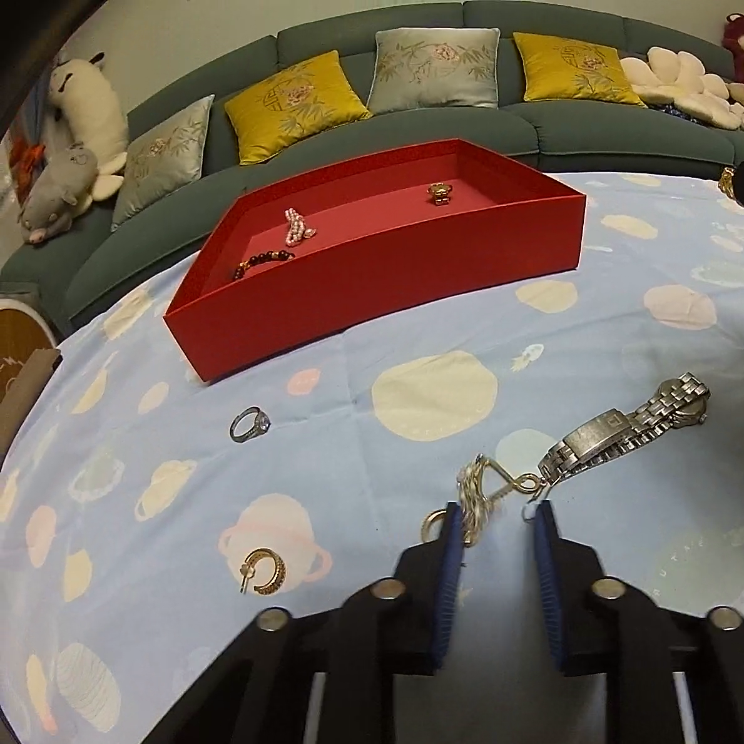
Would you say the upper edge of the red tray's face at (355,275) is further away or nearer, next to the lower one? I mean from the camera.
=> nearer
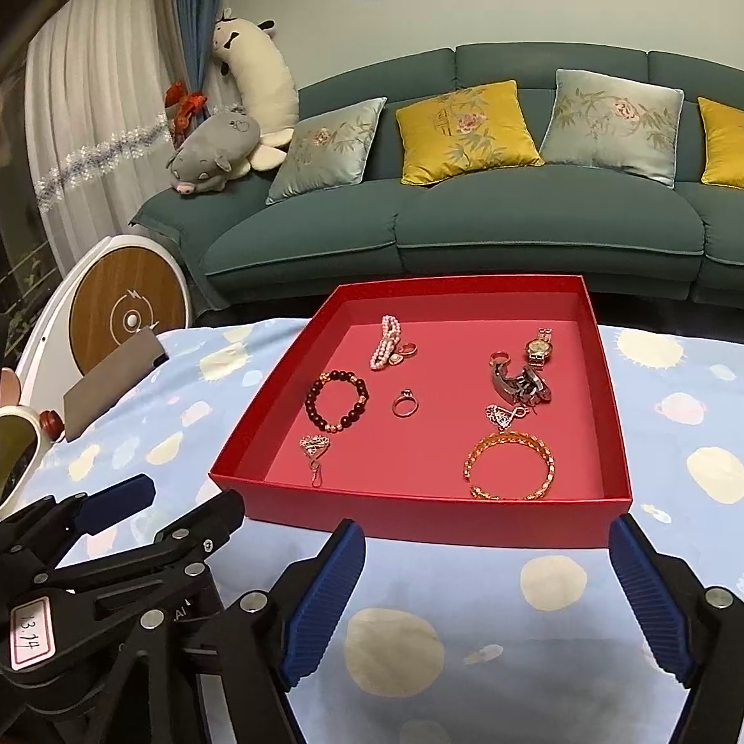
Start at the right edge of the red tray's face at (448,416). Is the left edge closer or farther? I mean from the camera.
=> farther
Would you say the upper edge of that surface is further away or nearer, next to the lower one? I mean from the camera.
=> further away
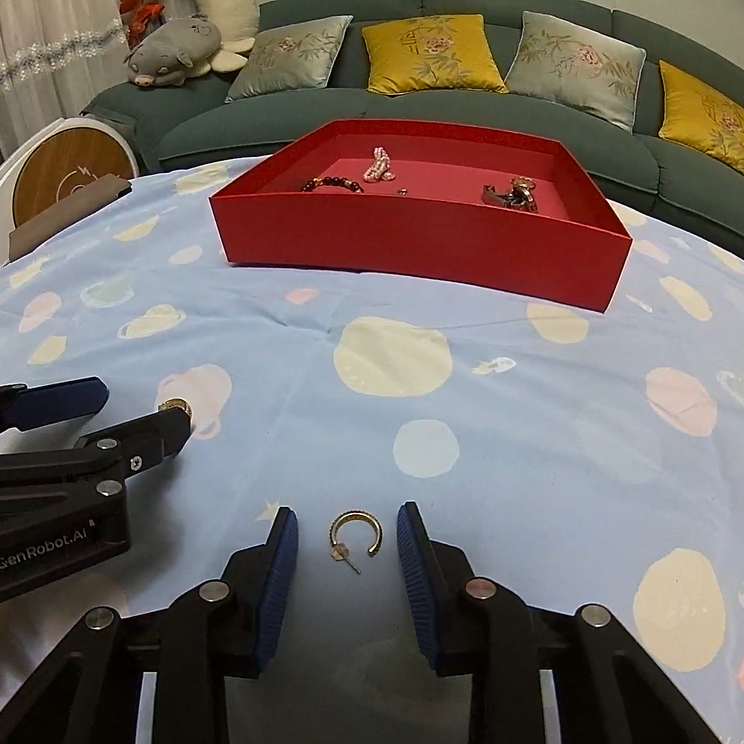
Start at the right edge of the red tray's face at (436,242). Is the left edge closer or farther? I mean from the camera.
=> farther
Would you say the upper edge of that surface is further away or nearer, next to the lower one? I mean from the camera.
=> nearer
